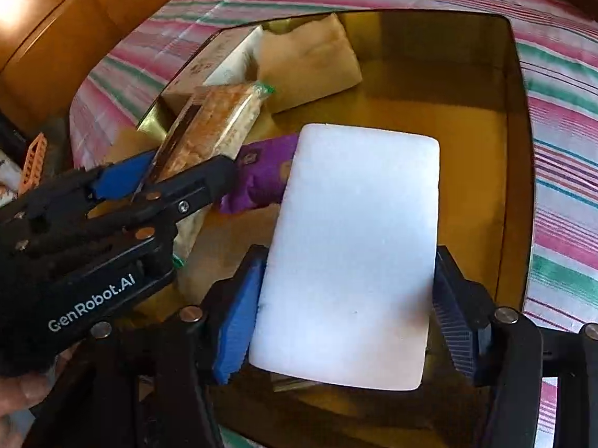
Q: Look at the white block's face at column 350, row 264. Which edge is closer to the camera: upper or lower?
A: Lower
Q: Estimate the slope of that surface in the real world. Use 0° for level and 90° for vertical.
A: 14 degrees
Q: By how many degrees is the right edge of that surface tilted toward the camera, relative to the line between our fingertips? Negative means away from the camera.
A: 1
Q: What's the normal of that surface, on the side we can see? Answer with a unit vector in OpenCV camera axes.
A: [-0.16, -0.29, -0.95]
